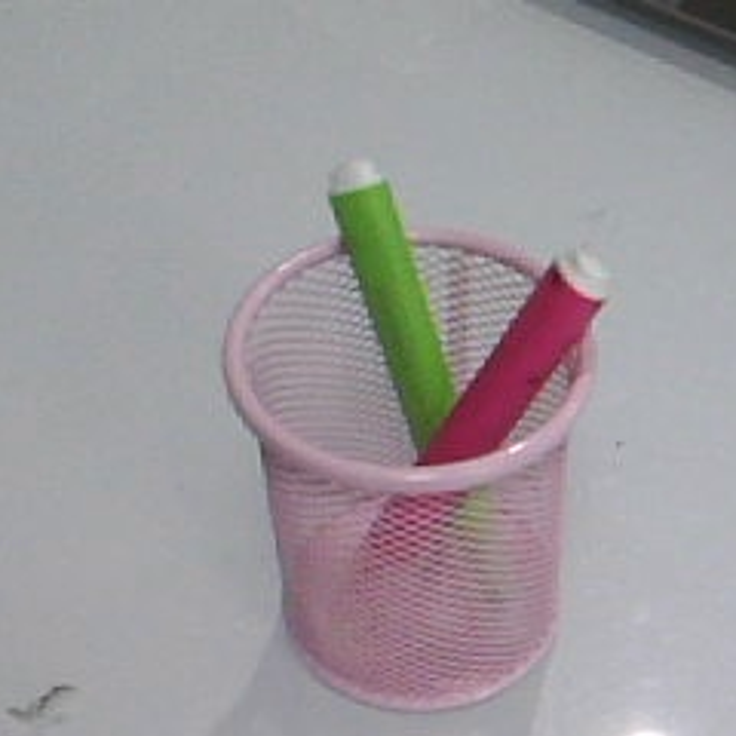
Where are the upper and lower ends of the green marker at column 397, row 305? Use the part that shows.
column 348, row 162 and column 444, row 439
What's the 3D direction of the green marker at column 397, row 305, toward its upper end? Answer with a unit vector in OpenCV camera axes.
(-0.32, -0.90, -0.31)
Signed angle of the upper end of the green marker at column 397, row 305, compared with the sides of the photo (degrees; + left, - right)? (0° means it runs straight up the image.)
19
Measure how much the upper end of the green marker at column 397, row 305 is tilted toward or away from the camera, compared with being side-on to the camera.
toward by 16 deg
